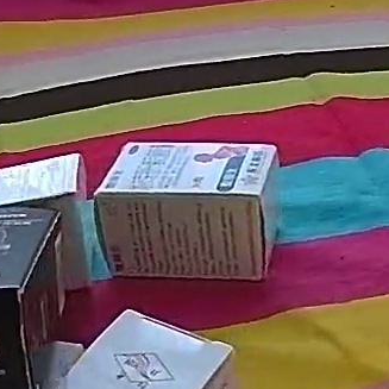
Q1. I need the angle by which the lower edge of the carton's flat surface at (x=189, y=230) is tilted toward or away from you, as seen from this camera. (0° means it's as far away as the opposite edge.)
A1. 33 degrees away

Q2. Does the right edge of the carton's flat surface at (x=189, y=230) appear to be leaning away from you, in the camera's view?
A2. no

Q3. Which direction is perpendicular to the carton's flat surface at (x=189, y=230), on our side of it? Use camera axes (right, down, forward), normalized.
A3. [-0.22, 0.49, -0.84]

